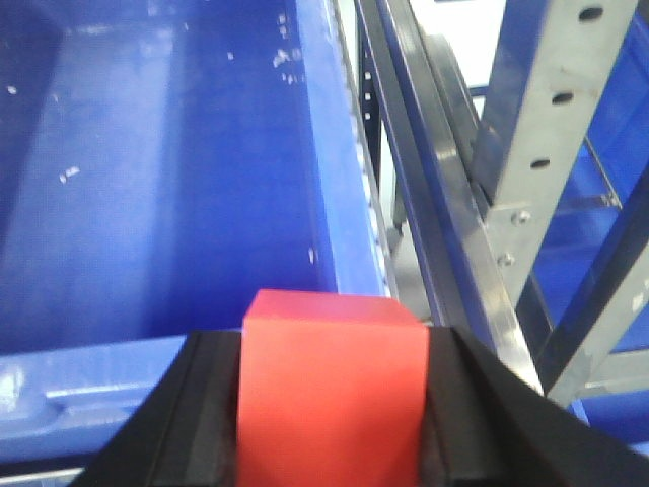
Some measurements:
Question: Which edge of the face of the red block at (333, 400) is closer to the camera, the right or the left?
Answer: The left edge

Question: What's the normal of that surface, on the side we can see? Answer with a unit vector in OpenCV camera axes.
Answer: (0.13, 0.06, -0.99)

